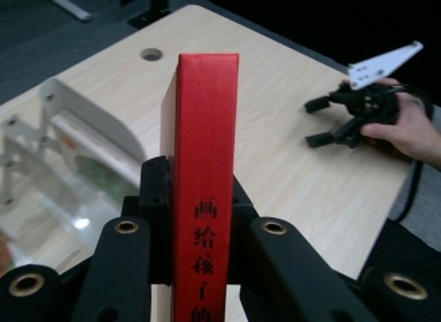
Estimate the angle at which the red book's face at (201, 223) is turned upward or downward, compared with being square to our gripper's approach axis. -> upward by 9 deg
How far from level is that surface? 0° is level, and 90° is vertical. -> 44 deg
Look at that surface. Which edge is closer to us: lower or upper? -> the upper edge
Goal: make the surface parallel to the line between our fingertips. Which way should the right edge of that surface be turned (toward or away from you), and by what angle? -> turn it toward me by 1 deg
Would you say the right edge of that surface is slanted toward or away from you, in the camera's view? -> away from me
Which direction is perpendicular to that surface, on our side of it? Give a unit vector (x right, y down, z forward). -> [0.23, 0.15, -0.96]
